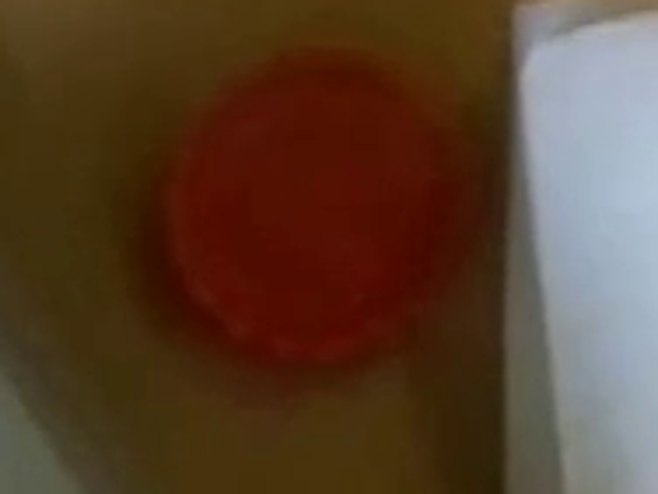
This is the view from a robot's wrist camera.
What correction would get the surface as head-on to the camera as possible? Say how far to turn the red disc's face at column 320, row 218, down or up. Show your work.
Normal (right, down, forward): (0.04, -0.12, -0.99)
Result: turn it 8° down

